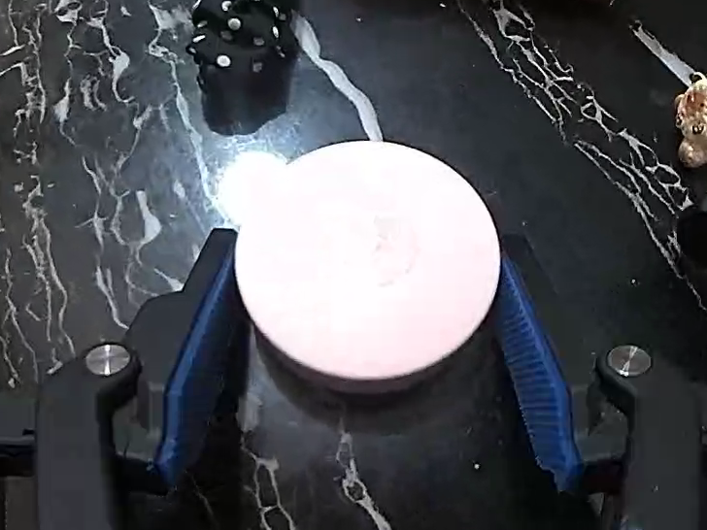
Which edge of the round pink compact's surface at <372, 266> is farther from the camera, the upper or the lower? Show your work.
Normal (right, down, forward): x=0.04, y=-0.34, z=-0.94
Result: the upper edge
